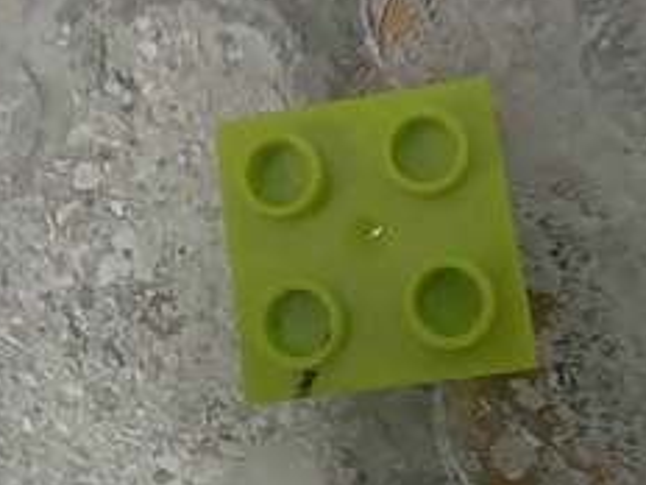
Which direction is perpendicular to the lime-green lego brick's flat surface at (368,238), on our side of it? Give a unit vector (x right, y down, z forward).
x=-0.15, y=-0.04, z=-0.99
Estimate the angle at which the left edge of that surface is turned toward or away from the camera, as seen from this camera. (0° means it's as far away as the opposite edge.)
6° away from the camera
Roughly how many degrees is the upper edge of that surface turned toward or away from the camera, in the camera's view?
2° away from the camera
